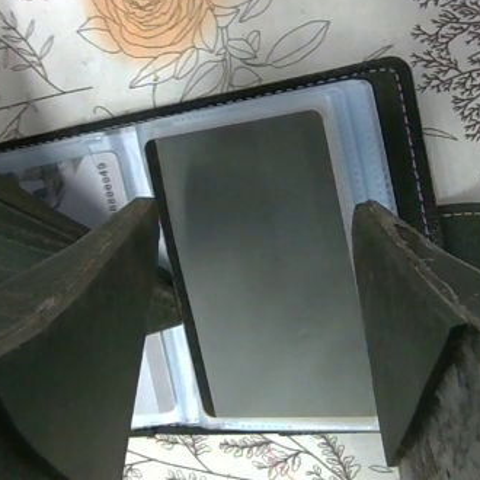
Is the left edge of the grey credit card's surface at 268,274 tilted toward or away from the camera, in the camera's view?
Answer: Away from the camera
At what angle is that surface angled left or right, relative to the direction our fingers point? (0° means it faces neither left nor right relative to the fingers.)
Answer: 17 degrees left
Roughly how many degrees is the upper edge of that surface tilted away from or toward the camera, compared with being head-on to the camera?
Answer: 23 degrees toward the camera
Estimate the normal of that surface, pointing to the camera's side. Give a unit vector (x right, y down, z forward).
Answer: x=-0.27, y=0.34, z=-0.90
